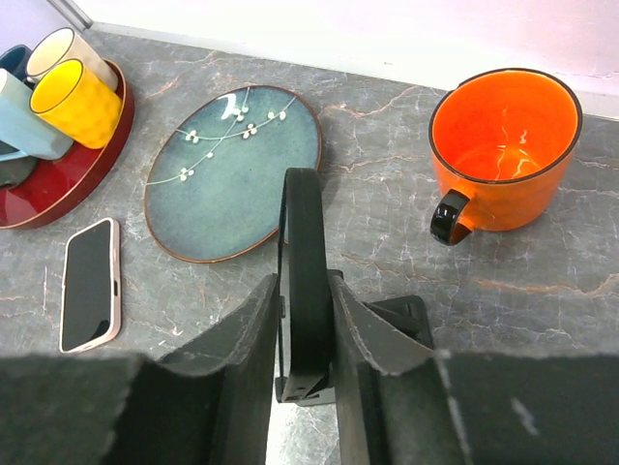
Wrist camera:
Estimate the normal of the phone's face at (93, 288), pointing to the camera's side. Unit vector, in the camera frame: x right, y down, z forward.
x=-0.37, y=-0.38, z=-0.85

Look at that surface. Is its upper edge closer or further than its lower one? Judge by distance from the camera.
Further.

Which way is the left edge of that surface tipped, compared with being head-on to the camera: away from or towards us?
Away.

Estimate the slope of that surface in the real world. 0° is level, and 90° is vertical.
1 degree.

